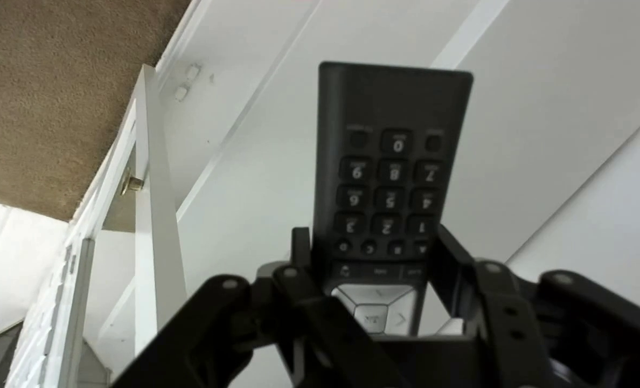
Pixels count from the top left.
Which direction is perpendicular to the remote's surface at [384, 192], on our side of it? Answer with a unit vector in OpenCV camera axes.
(0.13, 0.32, -0.94)

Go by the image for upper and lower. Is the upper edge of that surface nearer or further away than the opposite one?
nearer

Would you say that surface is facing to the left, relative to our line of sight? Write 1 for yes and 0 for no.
0

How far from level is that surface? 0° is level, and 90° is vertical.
21 degrees

